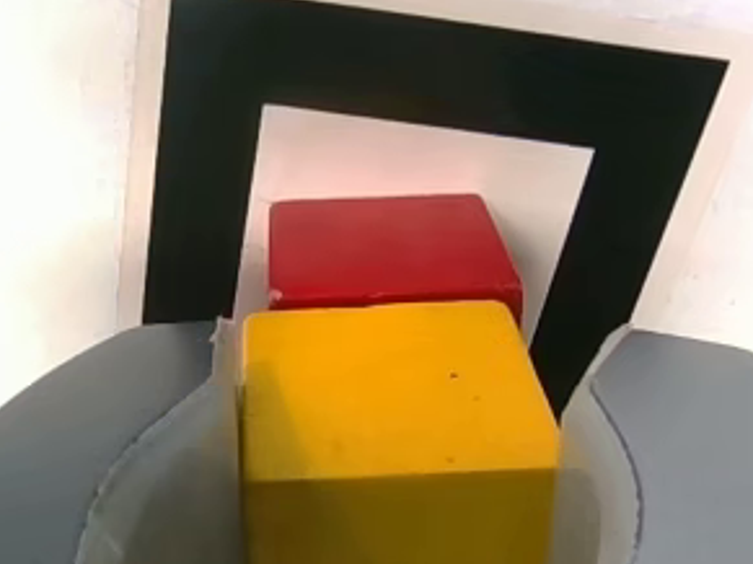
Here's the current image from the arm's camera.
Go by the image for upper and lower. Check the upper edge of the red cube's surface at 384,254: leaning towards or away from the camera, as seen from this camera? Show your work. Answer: Normal (right, down, forward): [0.00, -0.88, -0.47]
Result: away
